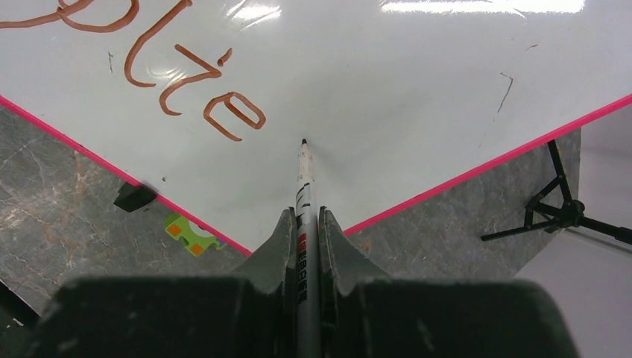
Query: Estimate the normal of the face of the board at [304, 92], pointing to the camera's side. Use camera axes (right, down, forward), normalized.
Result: x=-0.04, y=0.70, z=-0.72
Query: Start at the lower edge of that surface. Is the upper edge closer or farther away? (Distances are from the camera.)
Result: Closer
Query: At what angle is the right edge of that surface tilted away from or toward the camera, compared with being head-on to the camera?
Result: Toward by 4 degrees
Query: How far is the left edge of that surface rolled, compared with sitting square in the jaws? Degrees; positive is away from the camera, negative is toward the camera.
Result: 2
